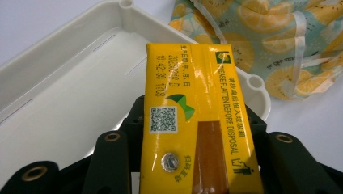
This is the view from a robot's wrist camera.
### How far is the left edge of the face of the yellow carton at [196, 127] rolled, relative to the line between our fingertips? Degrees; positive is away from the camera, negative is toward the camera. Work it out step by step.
Normal (right, down, forward): (0.06, -0.40, -0.91)
Line between the fingertips: (1.00, 0.00, 0.00)
Result: -3

